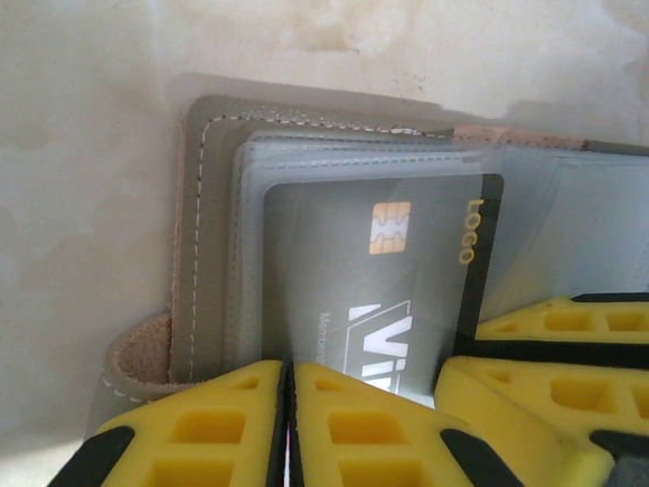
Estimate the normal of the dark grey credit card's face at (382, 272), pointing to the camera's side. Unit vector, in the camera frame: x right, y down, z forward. (0.42, 0.32, -0.85)
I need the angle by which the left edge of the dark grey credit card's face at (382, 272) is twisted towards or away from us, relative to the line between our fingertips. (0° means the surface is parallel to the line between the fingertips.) 20 deg towards.
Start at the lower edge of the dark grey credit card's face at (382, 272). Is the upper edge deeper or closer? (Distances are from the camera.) Closer.
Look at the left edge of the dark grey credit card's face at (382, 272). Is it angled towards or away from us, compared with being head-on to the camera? Towards.
